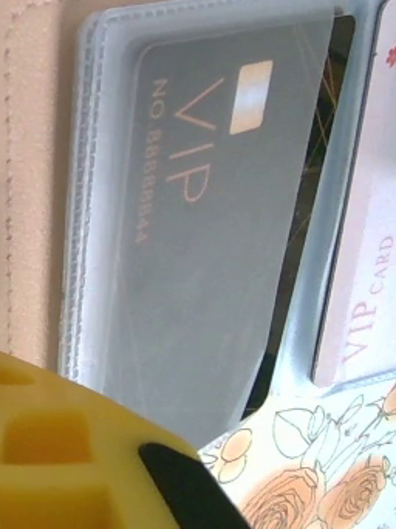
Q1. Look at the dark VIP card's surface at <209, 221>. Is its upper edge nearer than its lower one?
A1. Yes.

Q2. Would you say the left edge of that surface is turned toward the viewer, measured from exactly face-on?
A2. Yes.

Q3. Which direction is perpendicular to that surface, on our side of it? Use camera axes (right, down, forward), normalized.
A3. (0.73, 0.43, -0.53)

